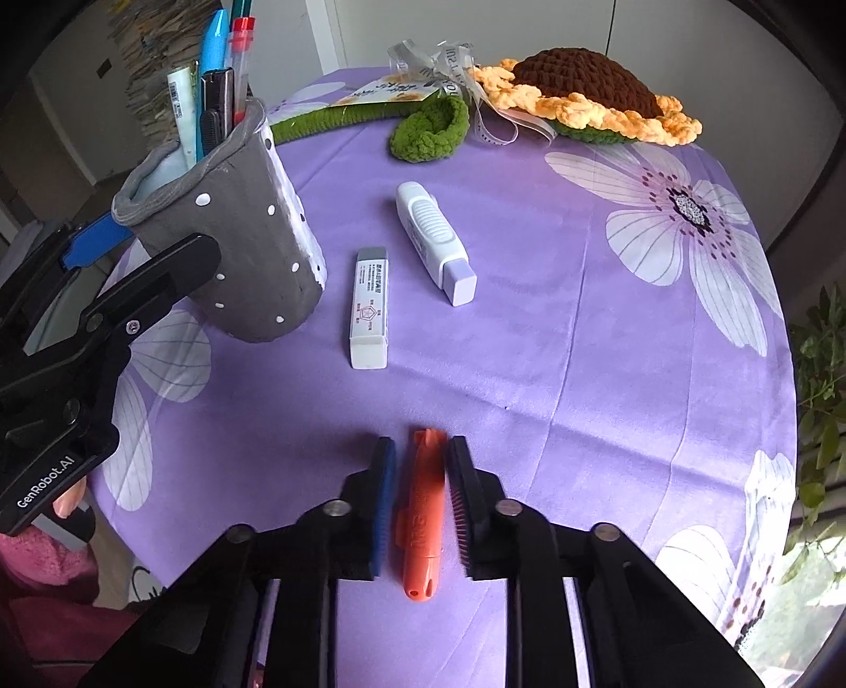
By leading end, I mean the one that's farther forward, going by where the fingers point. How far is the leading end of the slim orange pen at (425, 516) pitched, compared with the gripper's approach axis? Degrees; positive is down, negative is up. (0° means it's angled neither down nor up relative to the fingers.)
-49
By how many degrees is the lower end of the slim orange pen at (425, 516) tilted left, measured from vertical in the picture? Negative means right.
6
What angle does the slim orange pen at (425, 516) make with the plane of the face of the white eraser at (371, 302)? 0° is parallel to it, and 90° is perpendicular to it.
2 degrees
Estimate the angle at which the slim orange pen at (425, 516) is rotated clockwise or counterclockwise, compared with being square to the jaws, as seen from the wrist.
7 degrees clockwise
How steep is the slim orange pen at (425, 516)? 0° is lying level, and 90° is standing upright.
3 degrees
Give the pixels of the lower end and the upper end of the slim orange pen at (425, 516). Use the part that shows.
(416, 601) and (433, 429)
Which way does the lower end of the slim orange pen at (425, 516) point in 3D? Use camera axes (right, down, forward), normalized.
(-0.09, 0.87, -0.48)
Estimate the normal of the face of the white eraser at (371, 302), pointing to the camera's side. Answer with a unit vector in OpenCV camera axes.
(-0.06, -0.45, -0.89)
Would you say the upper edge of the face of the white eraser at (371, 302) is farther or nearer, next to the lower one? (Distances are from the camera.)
Farther
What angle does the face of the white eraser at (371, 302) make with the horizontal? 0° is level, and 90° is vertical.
1 degree
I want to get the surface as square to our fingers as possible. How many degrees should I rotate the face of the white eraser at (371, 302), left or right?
Turn it 5 degrees right
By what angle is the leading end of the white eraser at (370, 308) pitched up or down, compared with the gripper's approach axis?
53 degrees up
